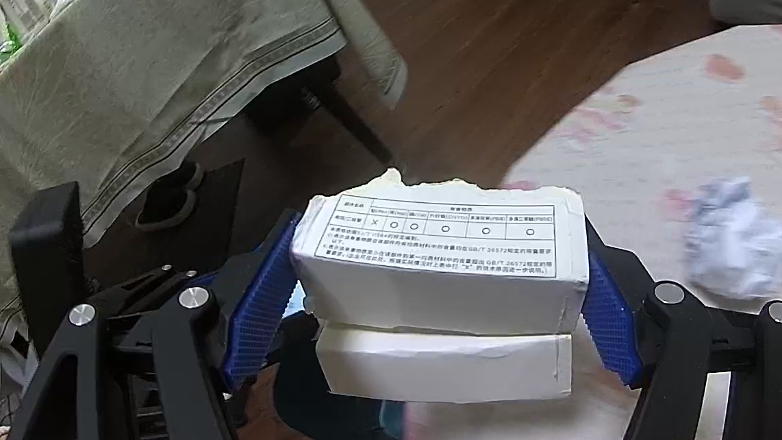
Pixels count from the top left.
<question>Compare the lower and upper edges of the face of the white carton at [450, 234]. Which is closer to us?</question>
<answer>Lower</answer>
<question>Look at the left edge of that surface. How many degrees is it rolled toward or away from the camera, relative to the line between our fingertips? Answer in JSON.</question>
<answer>{"direction": "away", "degrees": 4}</answer>
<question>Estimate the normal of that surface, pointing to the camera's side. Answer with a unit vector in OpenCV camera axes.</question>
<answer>[-0.12, -0.71, -0.70]</answer>
